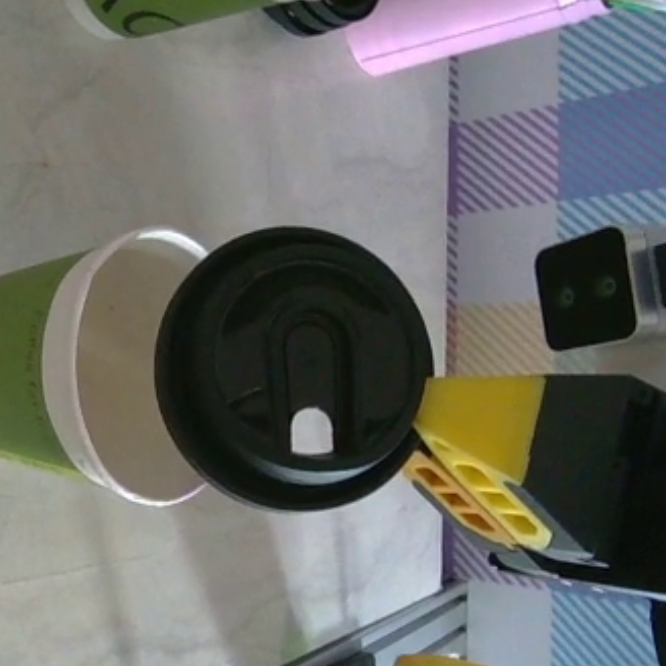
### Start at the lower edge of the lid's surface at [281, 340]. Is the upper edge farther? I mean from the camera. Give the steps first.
Normal (right, down, forward): (0.44, -0.16, -0.89)
Result: yes

